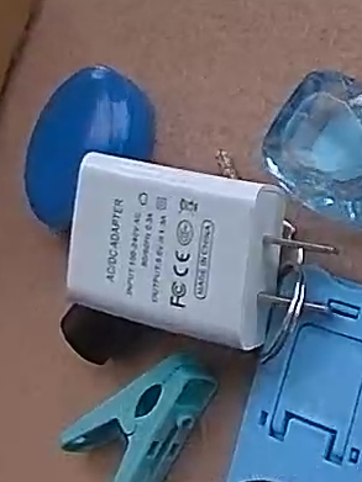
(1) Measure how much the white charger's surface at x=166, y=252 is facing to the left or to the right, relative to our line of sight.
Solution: left by 26°
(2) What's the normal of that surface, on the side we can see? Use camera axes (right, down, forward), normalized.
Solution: (-0.42, 0.00, -0.91)
